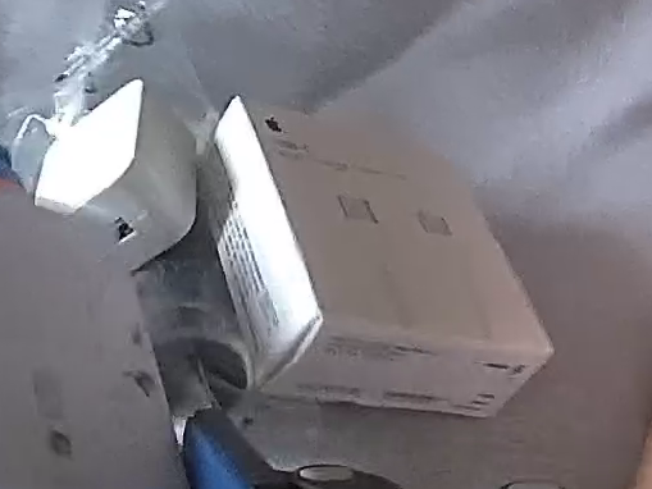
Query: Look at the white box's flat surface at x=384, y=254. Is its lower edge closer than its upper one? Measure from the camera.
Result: Yes
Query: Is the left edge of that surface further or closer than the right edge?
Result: Closer
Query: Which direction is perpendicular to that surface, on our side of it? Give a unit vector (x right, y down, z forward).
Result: (0.51, -0.65, -0.57)
